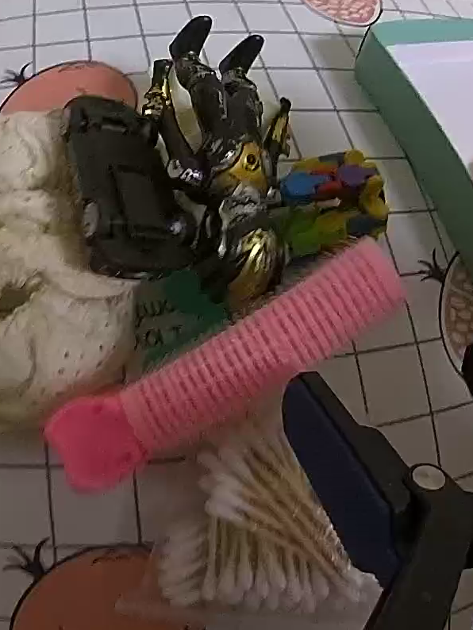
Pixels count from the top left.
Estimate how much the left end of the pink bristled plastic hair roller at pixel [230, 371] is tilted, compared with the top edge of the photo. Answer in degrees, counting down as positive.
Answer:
31
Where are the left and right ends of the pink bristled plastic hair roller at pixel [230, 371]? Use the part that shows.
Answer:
[59, 464] and [392, 262]
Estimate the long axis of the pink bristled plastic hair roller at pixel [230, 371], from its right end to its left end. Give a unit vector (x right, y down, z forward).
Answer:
[-0.85, 0.53, 0.02]
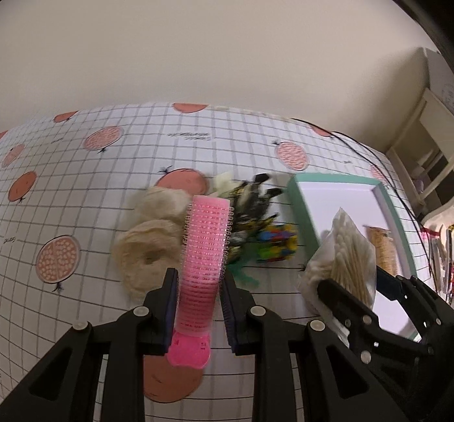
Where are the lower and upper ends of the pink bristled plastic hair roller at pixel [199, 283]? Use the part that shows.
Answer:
[184, 367] and [213, 197]
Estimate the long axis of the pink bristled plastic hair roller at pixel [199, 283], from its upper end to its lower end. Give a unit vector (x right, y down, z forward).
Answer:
[-0.15, 0.99, -0.09]
